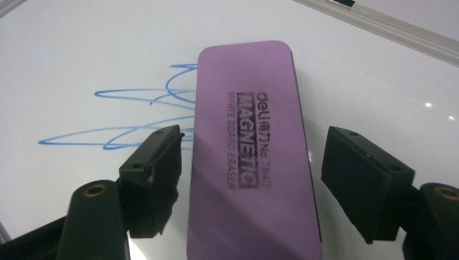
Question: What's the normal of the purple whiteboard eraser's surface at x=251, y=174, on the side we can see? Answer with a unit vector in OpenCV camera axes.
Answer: [-0.13, -0.40, -0.91]

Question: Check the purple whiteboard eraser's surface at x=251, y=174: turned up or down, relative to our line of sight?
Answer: Up

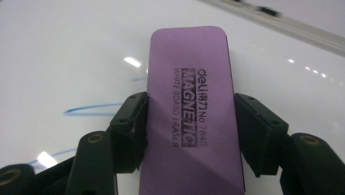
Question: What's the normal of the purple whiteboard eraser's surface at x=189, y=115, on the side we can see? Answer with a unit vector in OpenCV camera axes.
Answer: [-0.10, -0.29, -0.95]

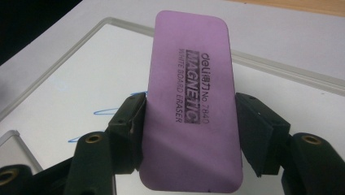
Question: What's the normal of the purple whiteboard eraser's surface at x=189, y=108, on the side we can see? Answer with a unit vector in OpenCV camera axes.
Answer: [0.06, -0.32, -0.94]

